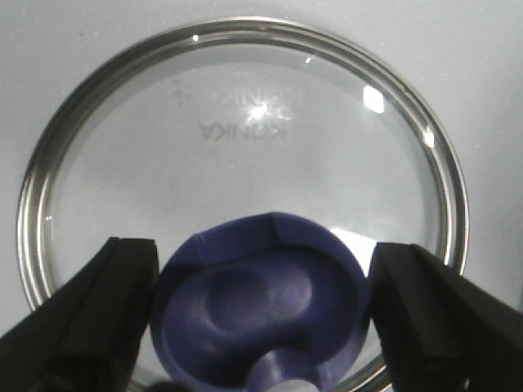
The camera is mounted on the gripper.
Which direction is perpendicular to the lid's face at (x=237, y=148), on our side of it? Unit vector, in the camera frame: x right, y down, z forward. [0.07, 0.25, -0.97]
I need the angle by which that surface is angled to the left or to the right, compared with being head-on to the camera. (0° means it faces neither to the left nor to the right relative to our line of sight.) 0°
